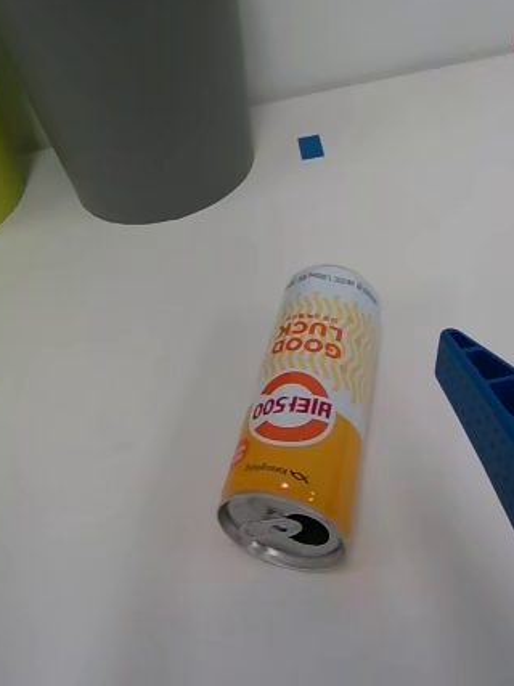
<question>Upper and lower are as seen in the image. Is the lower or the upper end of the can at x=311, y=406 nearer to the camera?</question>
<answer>Lower.</answer>
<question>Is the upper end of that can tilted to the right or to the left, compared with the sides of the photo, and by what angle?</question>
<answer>11 deg right.</answer>
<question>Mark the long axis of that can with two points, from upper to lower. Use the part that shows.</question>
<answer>x=337, y=266 and x=281, y=565</answer>
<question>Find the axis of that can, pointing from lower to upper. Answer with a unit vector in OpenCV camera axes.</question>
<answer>x=0.23, y=-0.77, z=0.59</answer>
